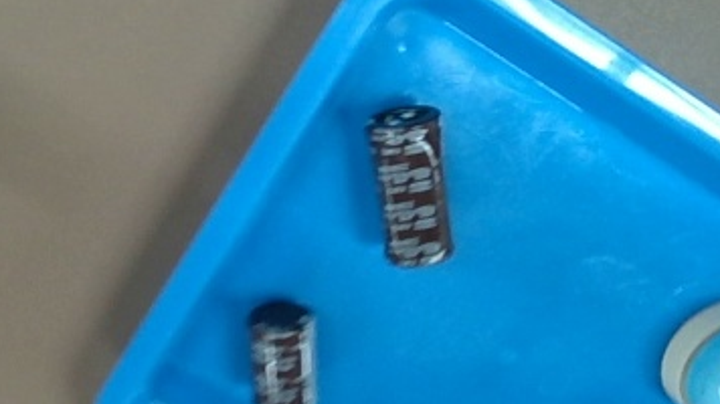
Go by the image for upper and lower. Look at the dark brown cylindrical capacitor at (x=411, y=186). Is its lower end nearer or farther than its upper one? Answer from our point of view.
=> farther
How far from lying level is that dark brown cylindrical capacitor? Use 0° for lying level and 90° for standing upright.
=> 1°
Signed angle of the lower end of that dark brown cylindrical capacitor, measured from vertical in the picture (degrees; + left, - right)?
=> -7
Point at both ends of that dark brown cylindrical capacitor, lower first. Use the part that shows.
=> (x=420, y=264) and (x=401, y=107)
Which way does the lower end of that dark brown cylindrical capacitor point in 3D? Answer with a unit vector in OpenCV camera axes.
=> x=0.15, y=0.91, z=0.38
